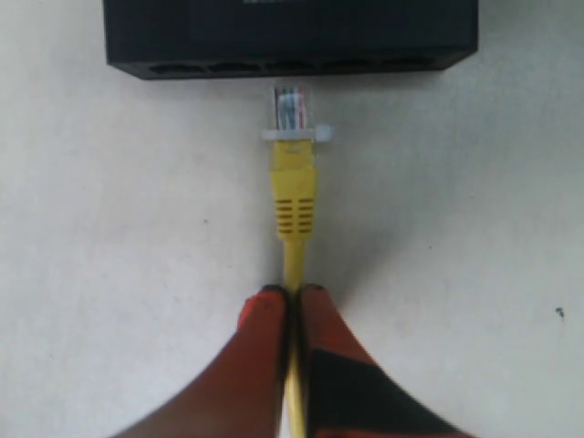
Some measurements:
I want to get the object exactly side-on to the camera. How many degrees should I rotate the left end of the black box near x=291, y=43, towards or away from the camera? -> turn it towards the camera by 3 degrees
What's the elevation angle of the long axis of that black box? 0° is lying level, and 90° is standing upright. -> 1 degree
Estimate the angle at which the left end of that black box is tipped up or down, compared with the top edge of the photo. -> down by 1 degree
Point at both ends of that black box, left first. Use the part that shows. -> x=105, y=45 and x=478, y=39
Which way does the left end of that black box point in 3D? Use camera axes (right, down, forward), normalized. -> (-1.00, 0.00, 0.04)
